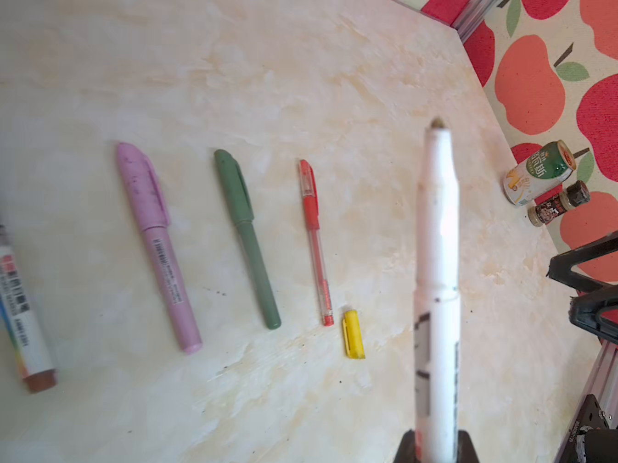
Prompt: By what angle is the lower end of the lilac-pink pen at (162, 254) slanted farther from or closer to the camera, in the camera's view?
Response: Closer to the camera by 20°.

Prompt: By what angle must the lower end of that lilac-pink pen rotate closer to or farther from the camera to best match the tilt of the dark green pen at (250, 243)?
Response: 0°.

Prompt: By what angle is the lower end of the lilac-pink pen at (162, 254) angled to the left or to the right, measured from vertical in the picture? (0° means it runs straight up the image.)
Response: To the right by 16°.

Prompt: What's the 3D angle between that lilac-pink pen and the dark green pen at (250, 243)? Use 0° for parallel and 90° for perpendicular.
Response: 1°.

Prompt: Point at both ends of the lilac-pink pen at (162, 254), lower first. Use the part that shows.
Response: (191, 353) and (129, 142)

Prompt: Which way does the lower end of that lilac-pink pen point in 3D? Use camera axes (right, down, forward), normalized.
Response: x=0.29, y=0.91, z=-0.29

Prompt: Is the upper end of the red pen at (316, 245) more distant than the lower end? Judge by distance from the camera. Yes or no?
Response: Yes.

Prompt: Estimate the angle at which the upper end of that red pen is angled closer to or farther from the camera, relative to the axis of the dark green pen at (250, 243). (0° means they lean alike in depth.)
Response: Farther from the camera by 4°.

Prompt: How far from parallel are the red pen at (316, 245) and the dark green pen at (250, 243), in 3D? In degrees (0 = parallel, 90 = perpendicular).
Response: 9°.

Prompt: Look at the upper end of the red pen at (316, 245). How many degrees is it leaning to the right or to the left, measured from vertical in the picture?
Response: To the left by 8°.

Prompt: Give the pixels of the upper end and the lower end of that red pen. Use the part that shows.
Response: (303, 159) and (328, 326)

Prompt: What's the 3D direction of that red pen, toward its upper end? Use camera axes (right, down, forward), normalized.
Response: x=-0.11, y=-0.92, z=0.37

